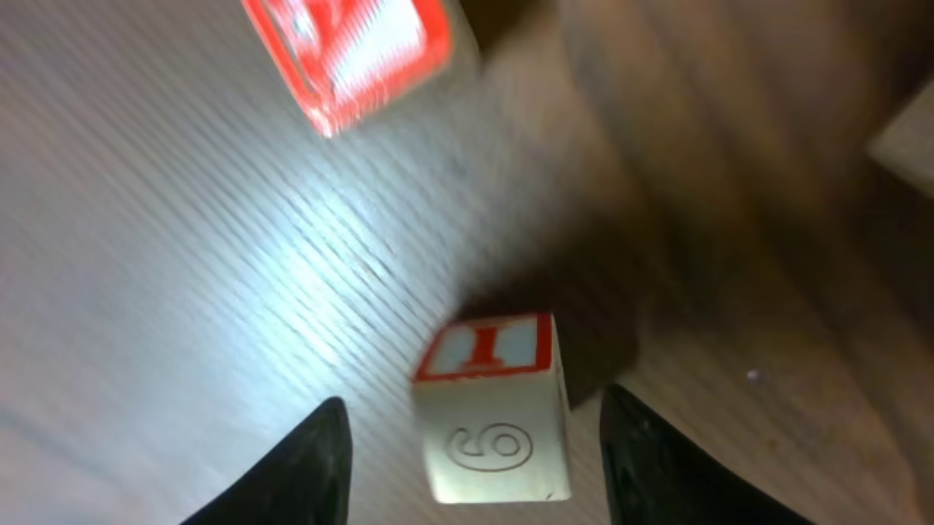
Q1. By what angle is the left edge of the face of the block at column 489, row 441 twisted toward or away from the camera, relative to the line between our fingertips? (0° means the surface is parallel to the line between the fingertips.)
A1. Away by 10 degrees

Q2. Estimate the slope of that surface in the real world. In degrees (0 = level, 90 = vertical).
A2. 3 degrees

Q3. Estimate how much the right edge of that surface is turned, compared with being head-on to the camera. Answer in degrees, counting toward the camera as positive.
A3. 9

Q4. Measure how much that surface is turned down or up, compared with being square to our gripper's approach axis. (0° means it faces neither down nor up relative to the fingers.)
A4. Up by 10 degrees

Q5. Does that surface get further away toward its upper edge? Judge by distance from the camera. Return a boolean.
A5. False

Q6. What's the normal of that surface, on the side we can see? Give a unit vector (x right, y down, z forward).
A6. x=-0.17, y=0.25, z=-0.95

